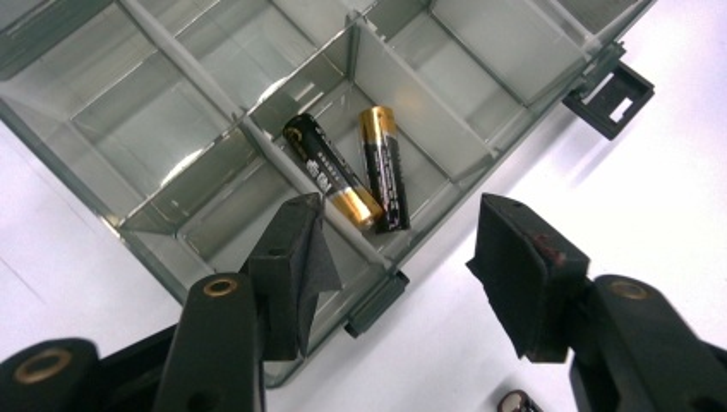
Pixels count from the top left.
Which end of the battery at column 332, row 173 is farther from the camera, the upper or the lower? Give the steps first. Ends: upper column 290, row 120; lower column 372, row 225
Axis, lower to upper (right, down, forward): x=-0.60, y=-0.77, z=0.20
Result: upper
